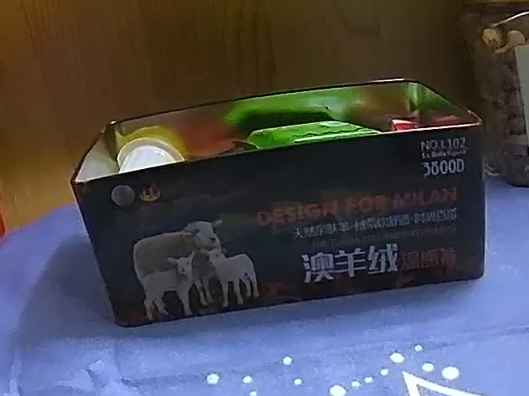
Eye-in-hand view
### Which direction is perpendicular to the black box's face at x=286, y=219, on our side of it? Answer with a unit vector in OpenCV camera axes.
x=0.08, y=0.35, z=-0.94

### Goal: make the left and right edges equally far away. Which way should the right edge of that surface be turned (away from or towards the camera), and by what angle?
Turn it towards the camera by 6 deg.

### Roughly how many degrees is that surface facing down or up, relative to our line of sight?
Down by 22 deg.

